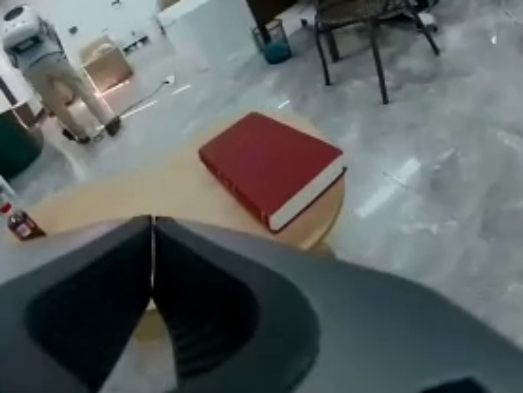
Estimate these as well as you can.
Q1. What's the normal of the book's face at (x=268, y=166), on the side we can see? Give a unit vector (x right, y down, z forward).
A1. (-0.30, -0.63, -0.71)

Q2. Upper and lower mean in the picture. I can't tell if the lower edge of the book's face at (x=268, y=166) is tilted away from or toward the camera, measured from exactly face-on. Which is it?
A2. toward

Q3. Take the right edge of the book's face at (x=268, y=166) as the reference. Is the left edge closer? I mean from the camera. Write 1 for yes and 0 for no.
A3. 0

